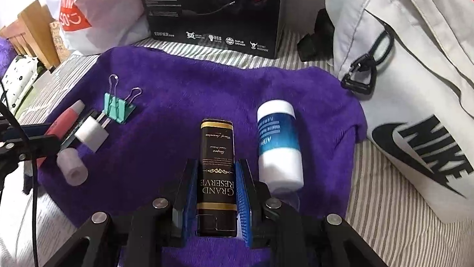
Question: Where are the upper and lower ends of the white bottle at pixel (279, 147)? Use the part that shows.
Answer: (274, 100) and (282, 195)

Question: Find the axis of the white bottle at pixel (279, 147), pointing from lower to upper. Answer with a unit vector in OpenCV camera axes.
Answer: (0.01, -0.87, 0.50)

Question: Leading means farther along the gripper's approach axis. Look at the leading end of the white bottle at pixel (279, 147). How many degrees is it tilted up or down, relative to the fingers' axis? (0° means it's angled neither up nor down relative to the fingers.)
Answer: up by 40 degrees

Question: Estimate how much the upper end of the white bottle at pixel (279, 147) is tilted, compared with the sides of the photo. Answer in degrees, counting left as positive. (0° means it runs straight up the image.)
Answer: 5

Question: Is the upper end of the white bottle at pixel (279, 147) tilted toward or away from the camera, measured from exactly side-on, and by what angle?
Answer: away from the camera by 27 degrees

